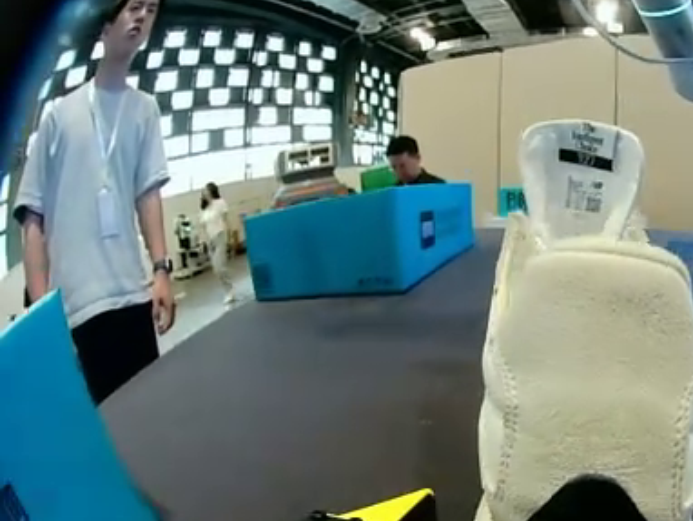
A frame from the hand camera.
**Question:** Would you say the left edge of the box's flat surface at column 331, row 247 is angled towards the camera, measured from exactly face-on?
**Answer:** no

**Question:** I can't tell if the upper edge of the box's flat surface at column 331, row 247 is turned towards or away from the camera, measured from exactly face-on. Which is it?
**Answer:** towards

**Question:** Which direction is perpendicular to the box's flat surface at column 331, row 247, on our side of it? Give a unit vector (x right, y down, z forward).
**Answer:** [-0.53, 0.24, -0.81]

